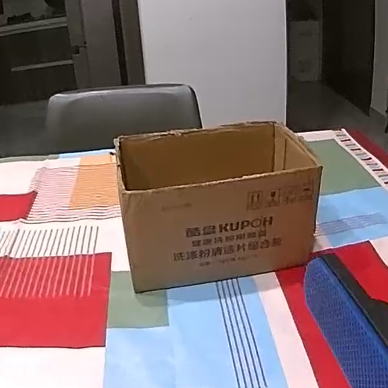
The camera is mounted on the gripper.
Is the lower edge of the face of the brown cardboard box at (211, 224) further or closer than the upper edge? further
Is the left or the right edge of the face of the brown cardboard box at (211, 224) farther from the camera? right
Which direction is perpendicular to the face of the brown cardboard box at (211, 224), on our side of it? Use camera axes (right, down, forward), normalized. (0.18, 0.53, -0.83)
